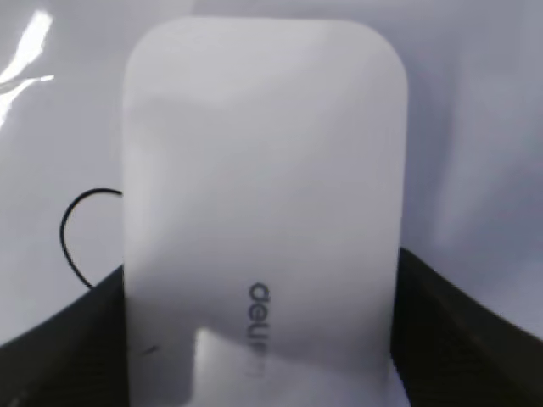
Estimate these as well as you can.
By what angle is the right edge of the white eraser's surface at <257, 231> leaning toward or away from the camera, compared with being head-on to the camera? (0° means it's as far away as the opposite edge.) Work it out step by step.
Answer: Normal (right, down, forward): (0.03, 0.15, -0.99)
Result: 0 degrees
